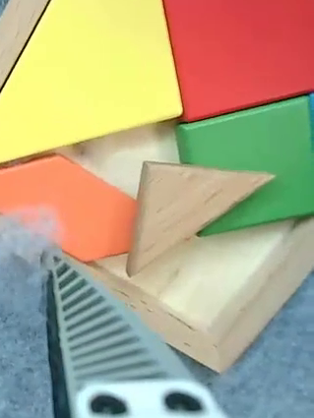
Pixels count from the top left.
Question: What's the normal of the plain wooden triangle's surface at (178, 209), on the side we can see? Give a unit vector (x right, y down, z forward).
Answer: (0.23, 0.29, -0.93)

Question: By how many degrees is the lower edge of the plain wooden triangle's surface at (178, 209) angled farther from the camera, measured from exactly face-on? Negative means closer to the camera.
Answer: 17

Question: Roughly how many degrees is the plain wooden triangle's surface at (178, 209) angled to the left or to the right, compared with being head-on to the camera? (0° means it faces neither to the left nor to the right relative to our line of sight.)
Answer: 16° to the right

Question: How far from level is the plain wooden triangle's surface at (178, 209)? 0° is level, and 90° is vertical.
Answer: 3°

